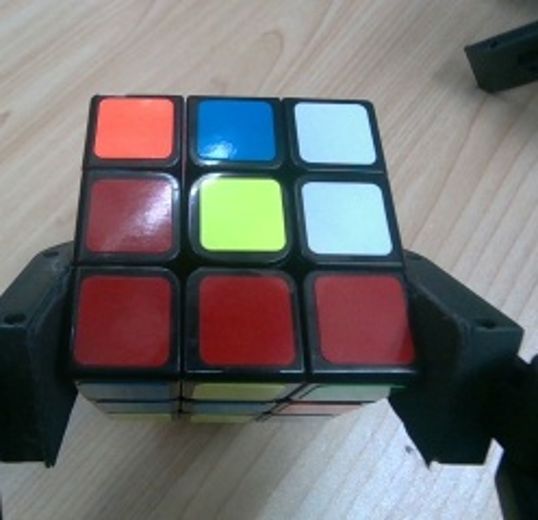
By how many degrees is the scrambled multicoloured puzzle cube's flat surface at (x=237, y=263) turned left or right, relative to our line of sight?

Right by 7°

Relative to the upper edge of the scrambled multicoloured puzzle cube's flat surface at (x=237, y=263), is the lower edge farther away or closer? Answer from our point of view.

Closer

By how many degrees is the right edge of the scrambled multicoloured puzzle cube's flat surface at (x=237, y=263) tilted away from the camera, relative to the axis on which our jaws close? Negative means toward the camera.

0

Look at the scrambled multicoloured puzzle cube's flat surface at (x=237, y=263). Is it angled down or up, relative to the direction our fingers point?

Up

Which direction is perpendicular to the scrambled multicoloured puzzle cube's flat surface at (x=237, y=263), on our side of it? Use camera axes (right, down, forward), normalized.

[0.17, -0.37, -0.91]

